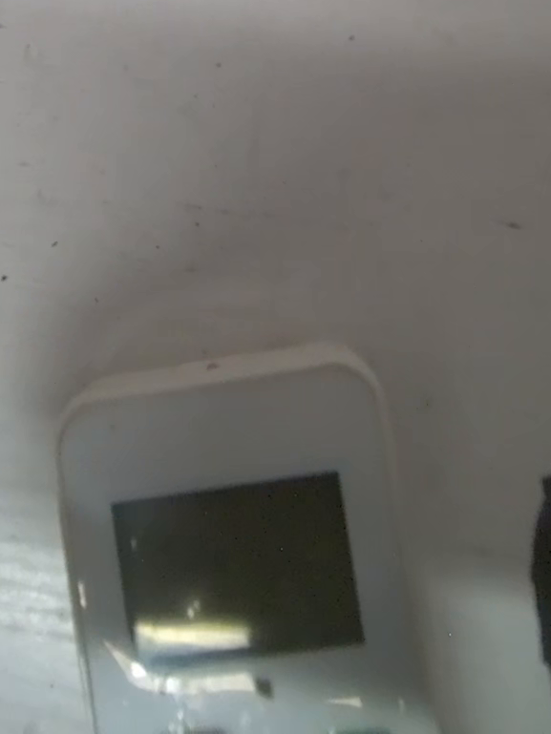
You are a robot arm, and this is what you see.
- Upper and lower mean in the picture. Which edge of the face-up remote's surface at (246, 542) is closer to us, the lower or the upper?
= The upper edge
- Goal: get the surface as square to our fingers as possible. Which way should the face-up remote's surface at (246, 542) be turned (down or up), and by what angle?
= Turn it down by 30°
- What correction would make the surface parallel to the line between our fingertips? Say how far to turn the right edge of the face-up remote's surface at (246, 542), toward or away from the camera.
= Turn it away from the camera by 6°
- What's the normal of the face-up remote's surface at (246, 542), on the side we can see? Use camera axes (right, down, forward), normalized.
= (-0.02, 0.24, -0.97)
